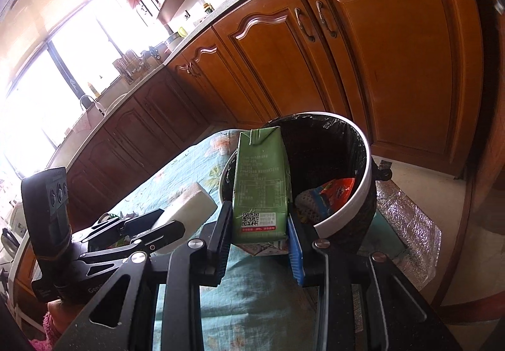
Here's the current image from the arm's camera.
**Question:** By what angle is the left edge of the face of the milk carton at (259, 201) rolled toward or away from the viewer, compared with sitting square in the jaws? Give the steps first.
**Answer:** Normal (right, down, forward): [-0.10, -0.51, -0.85]
Line between the fingertips: [1.00, 0.00, -0.02]
Result: Away from the viewer by 5°.

